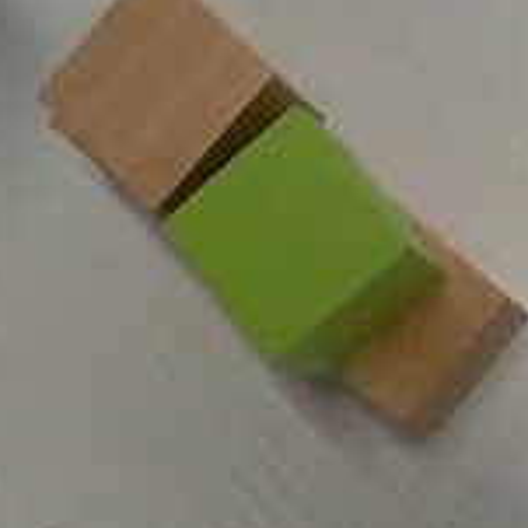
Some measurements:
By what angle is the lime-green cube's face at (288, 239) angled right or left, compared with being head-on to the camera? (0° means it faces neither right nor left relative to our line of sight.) 18° left.
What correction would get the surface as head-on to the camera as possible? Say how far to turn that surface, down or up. Turn it 9° down.
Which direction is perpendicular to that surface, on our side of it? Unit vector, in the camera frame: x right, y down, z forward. [-0.33, -0.13, -0.94]
